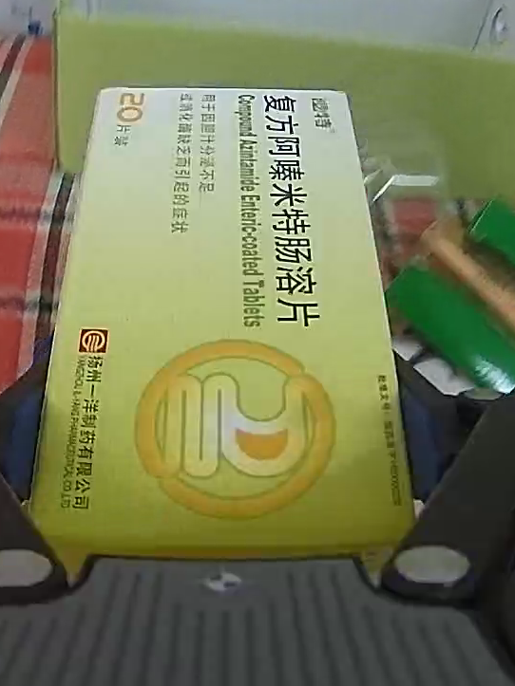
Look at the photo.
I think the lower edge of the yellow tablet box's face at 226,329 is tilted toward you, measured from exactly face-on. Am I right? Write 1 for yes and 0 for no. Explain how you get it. Normal (right, down, forward): (0.07, -0.52, -0.85)
Result: 1
